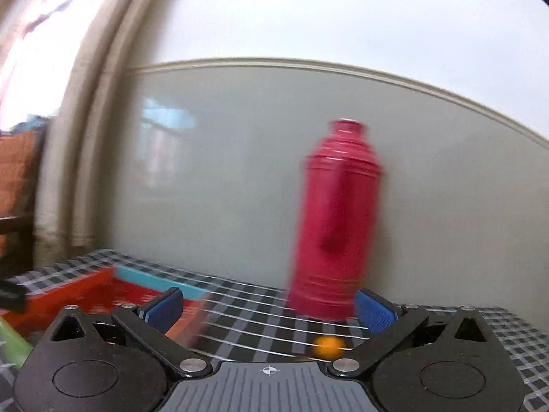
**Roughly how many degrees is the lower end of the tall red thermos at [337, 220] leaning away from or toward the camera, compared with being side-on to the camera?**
4 degrees away

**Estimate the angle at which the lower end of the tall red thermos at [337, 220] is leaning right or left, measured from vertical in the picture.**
8 degrees left

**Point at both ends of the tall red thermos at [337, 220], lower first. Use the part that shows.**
[319, 320] and [348, 119]

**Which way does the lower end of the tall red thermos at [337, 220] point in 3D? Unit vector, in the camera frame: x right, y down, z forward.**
[-0.12, 0.99, 0.04]

